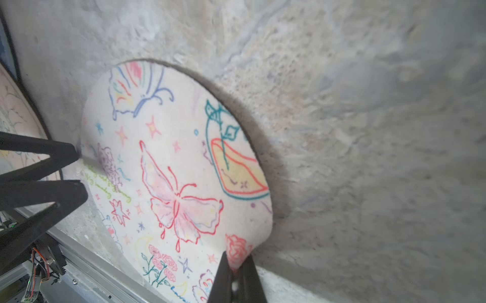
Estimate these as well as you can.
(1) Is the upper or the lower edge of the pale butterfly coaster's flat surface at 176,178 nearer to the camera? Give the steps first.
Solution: Normal (right, down, forward): [-0.39, 0.32, -0.87]
Result: Upper.
